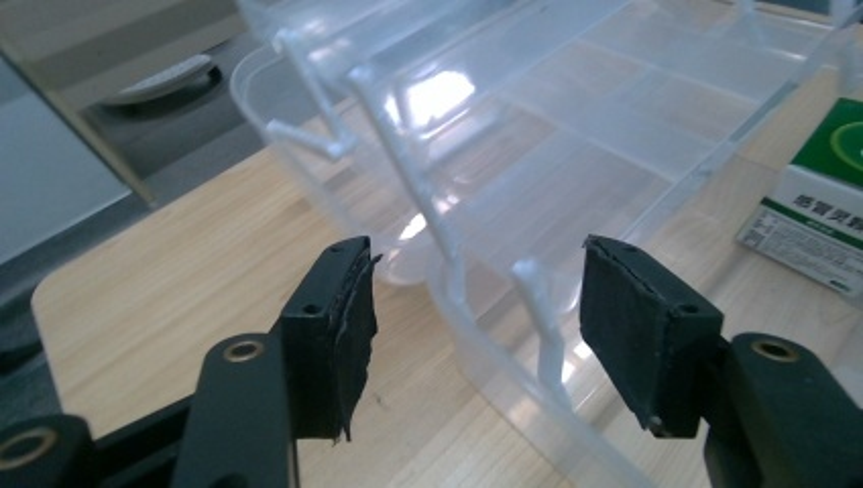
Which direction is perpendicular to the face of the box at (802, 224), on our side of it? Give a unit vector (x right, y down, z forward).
(-0.71, 0.61, -0.36)
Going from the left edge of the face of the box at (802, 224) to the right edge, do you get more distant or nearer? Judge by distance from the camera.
nearer
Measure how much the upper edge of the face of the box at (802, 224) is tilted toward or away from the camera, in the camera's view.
toward by 38 degrees
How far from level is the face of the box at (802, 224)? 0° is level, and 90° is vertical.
90 degrees
